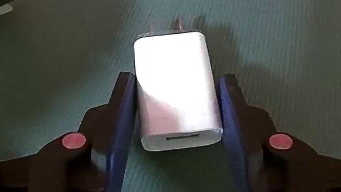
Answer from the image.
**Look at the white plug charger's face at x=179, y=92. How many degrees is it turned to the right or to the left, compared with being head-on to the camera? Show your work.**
Normal (right, down, forward): (-0.09, -0.35, -0.93)
Result: 4 degrees to the left

